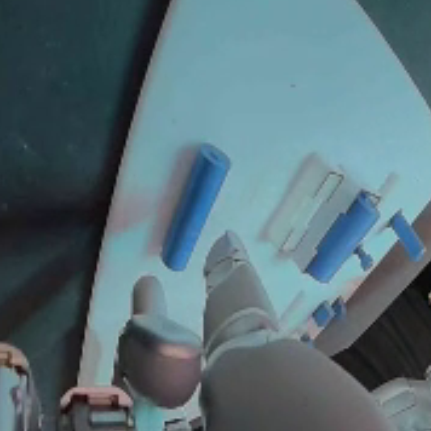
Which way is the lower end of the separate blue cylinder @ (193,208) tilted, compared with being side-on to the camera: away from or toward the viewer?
away
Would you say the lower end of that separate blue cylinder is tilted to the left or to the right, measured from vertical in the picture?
left
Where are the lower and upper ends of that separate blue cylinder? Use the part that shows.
(169,268) and (218,149)
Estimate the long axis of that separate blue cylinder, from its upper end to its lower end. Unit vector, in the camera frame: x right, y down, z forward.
[-0.43, 0.76, 0.48]
